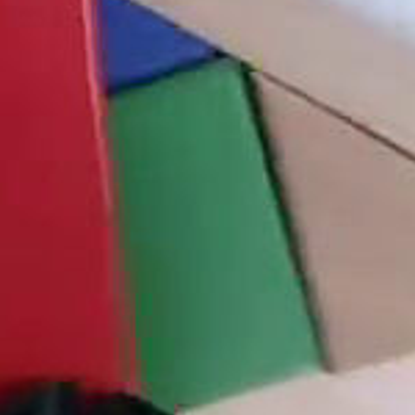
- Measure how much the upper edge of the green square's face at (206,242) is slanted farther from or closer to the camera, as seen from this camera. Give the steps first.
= Normal (right, down, forward): x=0.08, y=0.08, z=-0.99
Result: 6° closer
